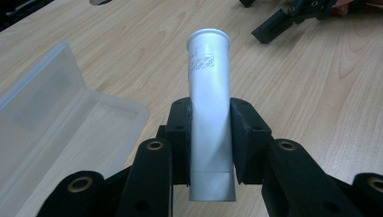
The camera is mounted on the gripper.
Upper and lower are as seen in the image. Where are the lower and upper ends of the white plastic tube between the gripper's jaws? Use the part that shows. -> [212, 200] and [208, 28]
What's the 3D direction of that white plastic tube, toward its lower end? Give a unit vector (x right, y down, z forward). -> [-0.01, 0.96, -0.29]
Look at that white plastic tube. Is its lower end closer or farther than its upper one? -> closer
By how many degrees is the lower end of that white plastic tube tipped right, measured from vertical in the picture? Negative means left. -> 1
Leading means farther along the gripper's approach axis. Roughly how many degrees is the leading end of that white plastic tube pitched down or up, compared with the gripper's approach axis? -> 55° up
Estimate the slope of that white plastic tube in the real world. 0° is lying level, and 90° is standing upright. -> 16°
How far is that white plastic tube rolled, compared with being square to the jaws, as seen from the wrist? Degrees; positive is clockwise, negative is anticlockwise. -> 0
